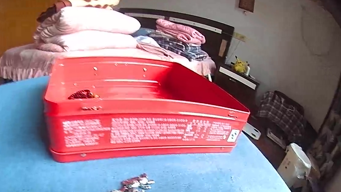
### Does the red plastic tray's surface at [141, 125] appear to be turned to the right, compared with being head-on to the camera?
Yep.

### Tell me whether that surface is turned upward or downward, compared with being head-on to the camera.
Down.

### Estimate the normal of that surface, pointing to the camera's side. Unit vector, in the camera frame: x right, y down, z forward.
x=0.43, y=0.39, z=-0.82

